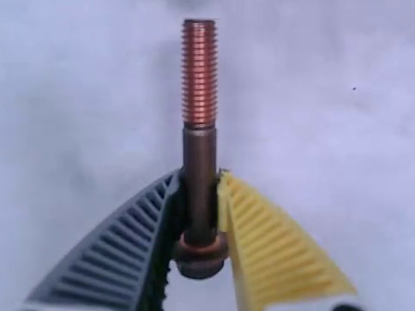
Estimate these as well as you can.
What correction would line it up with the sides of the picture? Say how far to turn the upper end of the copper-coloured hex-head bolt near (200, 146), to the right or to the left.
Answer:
Turn it 2° right
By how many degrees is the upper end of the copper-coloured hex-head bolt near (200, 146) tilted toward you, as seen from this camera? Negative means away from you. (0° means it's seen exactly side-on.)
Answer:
23
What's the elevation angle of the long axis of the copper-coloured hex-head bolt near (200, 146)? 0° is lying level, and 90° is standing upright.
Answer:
6°
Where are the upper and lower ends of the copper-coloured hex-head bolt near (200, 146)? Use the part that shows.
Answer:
(197, 20) and (203, 278)
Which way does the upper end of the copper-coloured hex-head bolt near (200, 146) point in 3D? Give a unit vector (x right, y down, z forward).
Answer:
x=-0.02, y=-0.93, z=-0.37
